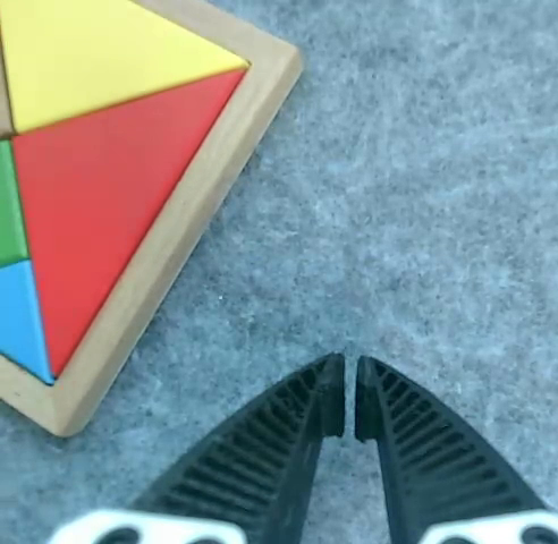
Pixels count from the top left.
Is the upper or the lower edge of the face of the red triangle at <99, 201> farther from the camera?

upper

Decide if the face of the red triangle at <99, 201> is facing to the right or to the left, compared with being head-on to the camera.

left

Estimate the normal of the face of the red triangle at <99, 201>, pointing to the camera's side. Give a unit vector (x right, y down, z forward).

x=-0.23, y=-0.13, z=-0.97

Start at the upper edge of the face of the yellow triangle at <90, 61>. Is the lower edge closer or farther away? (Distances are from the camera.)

closer

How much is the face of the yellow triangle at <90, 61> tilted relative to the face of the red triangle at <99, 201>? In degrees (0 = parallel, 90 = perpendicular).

1 deg

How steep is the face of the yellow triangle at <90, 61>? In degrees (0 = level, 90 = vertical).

0 deg

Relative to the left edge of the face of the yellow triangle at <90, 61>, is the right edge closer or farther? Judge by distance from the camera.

closer

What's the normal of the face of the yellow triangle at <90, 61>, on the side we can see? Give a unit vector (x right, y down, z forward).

x=-0.24, y=-0.13, z=-0.96

